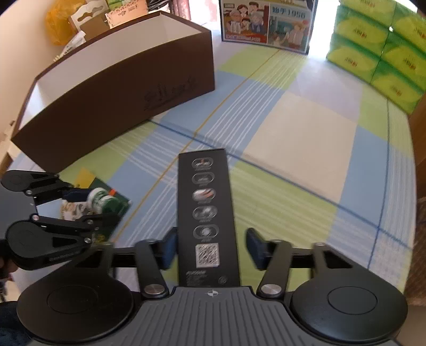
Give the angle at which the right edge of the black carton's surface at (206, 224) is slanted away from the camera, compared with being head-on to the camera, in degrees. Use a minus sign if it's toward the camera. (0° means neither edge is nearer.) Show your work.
Normal (right, down, forward): [-0.03, -0.52, -0.85]
Result: -3

